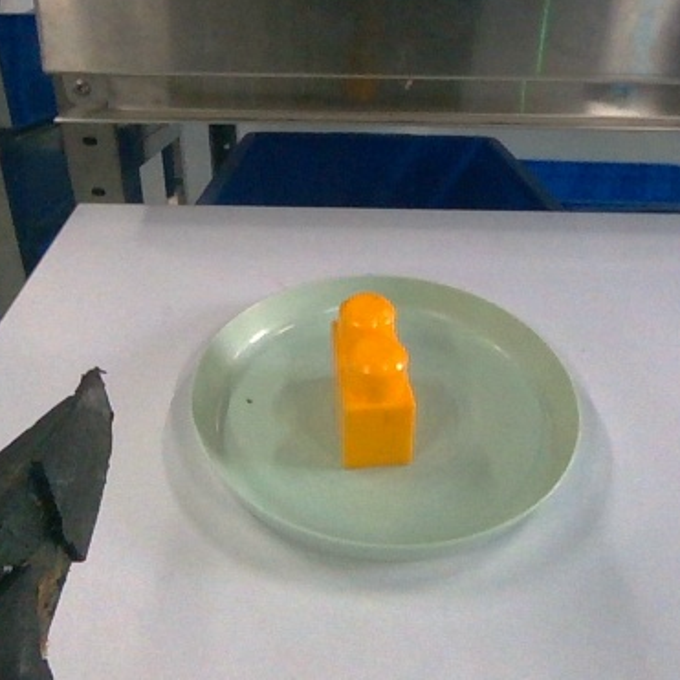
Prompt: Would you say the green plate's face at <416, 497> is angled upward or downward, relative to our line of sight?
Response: Up

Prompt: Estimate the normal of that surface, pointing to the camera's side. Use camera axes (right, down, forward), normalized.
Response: [0.02, -0.75, -0.66]

